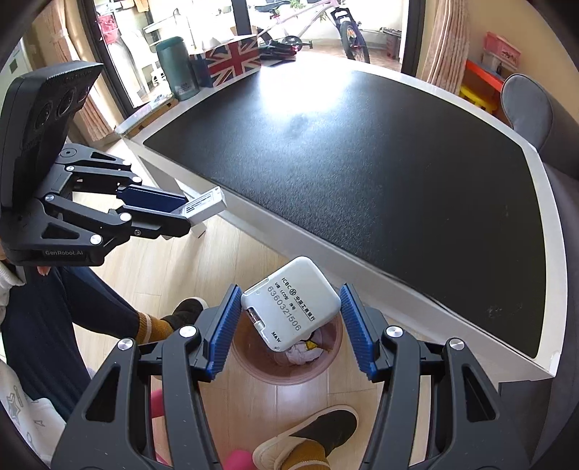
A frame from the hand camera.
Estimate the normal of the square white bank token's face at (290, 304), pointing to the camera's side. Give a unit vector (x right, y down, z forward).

x=0.02, y=-0.38, z=-0.93

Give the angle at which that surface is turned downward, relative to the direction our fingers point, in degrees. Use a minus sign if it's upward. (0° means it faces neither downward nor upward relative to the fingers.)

-37

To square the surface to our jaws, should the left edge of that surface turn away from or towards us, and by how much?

Turn it away from us by 1°.

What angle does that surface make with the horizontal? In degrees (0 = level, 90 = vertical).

10°.

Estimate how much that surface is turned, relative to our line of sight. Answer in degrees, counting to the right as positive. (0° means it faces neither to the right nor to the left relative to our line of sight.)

1

